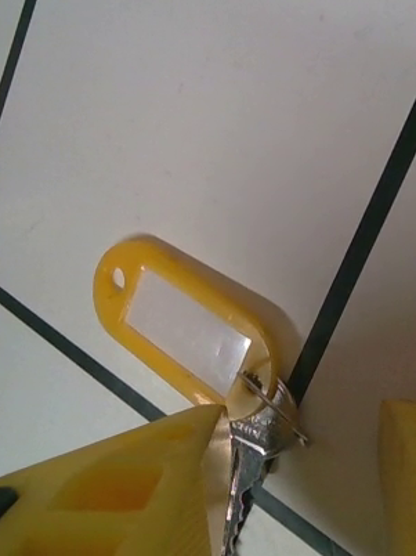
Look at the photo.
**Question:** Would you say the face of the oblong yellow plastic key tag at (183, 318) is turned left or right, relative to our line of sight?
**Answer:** Left.

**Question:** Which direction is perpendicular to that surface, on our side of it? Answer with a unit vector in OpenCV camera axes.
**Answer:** (-0.57, 0.07, -0.82)

